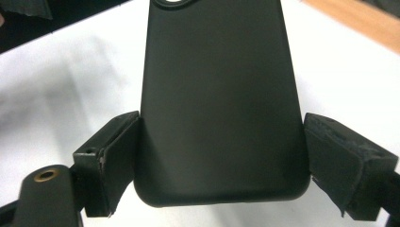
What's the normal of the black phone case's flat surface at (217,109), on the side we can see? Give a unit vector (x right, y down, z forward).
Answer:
[-0.08, -0.24, -0.97]
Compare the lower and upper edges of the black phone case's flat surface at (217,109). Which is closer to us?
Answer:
The lower edge.
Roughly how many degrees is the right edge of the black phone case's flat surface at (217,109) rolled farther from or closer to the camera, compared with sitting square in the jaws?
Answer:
Closer to the camera by 5 degrees.
